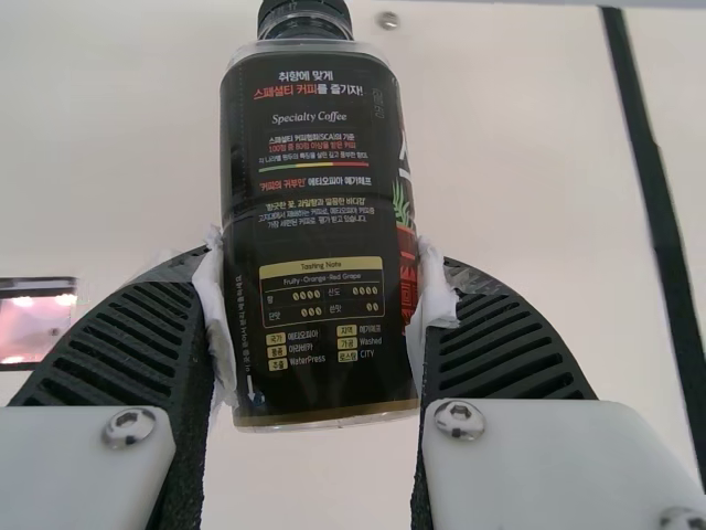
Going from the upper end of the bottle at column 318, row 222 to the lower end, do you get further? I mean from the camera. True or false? False
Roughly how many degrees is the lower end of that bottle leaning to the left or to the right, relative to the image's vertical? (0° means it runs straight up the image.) 2 deg to the right
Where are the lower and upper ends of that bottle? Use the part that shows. column 325, row 427 and column 312, row 0
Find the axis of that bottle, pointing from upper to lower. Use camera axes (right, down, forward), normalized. (0.04, 0.99, -0.16)
